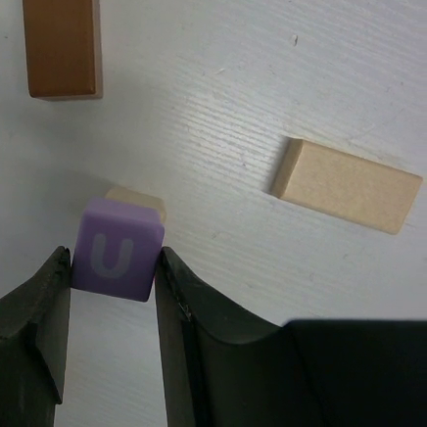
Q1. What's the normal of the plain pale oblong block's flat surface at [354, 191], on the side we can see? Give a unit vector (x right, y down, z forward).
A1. x=0.17, y=0.23, z=-0.96

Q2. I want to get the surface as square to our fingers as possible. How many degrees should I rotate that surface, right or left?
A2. Turn it right by 5°

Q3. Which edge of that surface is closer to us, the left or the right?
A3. The left edge

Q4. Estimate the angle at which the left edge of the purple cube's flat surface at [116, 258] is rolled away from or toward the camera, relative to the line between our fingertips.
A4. Away from the camera by 1°

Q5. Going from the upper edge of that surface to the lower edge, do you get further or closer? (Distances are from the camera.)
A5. Further

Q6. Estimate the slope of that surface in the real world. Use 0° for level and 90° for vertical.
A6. 4°

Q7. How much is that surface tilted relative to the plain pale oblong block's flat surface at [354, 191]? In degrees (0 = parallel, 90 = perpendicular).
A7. 3°

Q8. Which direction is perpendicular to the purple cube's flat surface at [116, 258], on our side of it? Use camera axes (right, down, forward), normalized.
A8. x=0.21, y=0.25, z=-0.94

